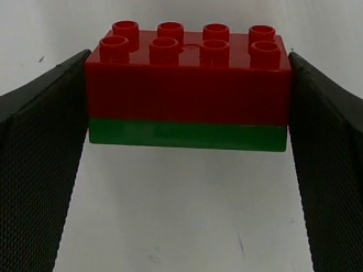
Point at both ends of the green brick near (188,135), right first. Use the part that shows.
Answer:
(286,140) and (88,131)
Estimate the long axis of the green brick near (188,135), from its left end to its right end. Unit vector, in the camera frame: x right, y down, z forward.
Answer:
(0.99, 0.05, -0.09)
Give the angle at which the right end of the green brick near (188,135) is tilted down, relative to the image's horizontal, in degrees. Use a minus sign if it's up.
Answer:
3
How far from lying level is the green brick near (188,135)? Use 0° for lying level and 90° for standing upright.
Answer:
10 degrees.
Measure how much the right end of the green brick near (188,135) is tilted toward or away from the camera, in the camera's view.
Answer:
Toward by 4 degrees.
